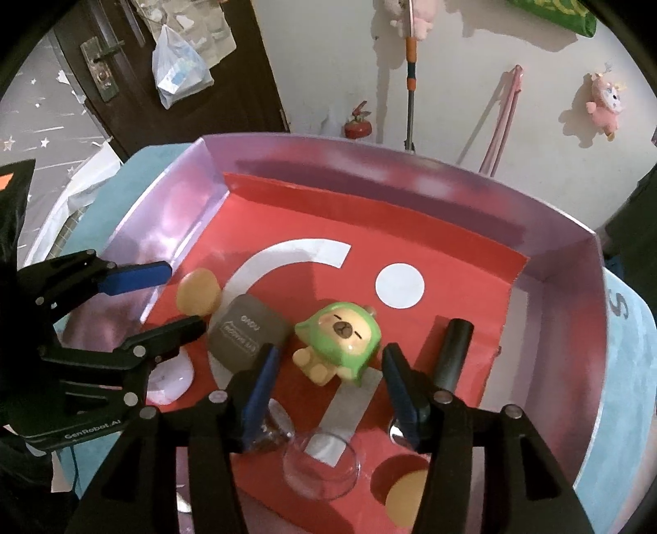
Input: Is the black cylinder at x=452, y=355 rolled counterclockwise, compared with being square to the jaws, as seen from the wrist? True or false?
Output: false
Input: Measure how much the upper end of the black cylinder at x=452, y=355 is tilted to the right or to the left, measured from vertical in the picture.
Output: right by 16°
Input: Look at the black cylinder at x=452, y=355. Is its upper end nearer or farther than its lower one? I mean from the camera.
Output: farther
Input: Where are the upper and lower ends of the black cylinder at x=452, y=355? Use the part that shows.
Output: x=461, y=319 and x=442, y=390
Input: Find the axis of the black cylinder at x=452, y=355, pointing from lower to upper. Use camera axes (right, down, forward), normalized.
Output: (0.41, -0.81, 0.42)
